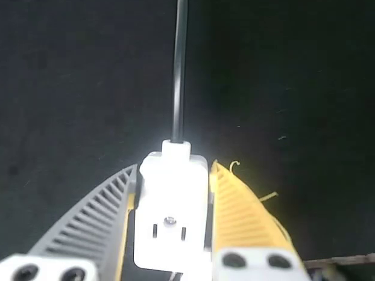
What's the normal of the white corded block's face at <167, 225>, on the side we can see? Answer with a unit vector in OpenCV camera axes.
(0.01, 0.18, -0.98)
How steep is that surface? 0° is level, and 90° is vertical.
16°
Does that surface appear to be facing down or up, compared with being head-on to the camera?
down
